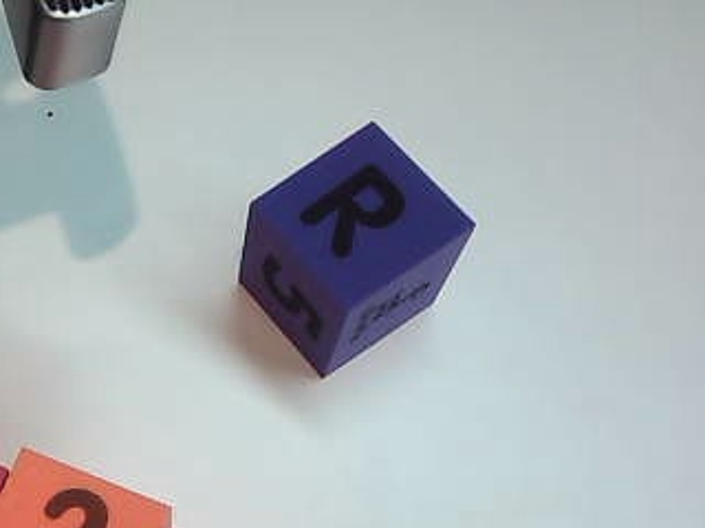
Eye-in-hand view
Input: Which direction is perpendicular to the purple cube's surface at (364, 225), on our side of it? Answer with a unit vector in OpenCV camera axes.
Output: (0.16, -0.50, -0.85)
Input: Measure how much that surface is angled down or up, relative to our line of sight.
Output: 32° up.
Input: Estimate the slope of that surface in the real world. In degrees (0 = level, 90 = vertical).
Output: 1°.
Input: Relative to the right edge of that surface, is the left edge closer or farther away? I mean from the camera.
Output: Closer.
